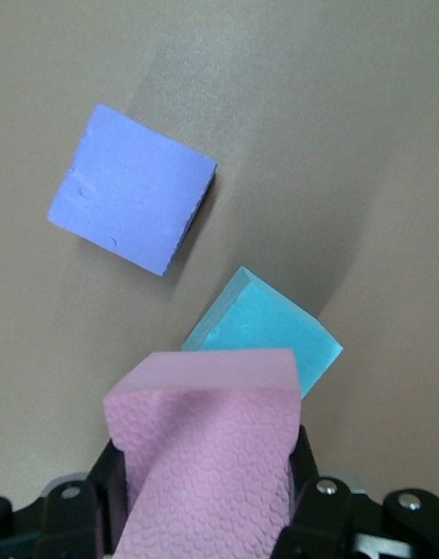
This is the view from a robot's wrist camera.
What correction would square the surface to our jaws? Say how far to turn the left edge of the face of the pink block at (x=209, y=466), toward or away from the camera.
Turn it toward the camera by 3 degrees.
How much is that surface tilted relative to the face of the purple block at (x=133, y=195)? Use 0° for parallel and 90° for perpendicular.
16 degrees.
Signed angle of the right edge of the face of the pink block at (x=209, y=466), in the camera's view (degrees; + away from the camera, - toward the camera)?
-6
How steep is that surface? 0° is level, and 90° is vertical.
15 degrees.
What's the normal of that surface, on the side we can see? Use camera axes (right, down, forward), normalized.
(-0.09, -0.08, -0.99)
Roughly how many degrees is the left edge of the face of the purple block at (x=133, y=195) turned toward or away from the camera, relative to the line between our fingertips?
Toward by 2 degrees.
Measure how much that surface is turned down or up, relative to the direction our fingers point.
Down by 4 degrees.
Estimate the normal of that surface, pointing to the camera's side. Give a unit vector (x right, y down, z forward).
(0.01, 0.17, -0.99)
